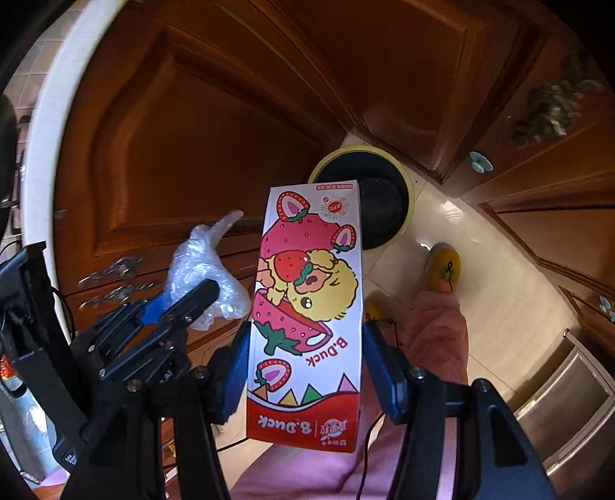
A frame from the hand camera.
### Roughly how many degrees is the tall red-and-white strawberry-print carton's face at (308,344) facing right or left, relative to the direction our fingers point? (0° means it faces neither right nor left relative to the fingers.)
15° left.

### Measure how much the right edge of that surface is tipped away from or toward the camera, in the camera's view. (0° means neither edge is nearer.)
11° toward the camera.

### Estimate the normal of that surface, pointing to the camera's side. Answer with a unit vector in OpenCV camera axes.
[-0.20, -0.42, -0.89]

